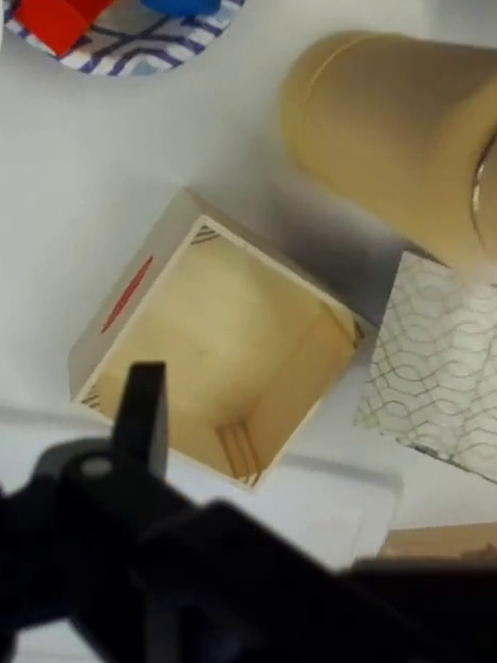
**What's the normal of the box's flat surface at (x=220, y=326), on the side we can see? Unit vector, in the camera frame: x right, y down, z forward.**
(0.25, 0.41, -0.88)

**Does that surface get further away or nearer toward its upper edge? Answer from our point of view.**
nearer

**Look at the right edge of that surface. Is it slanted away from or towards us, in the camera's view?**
away from us

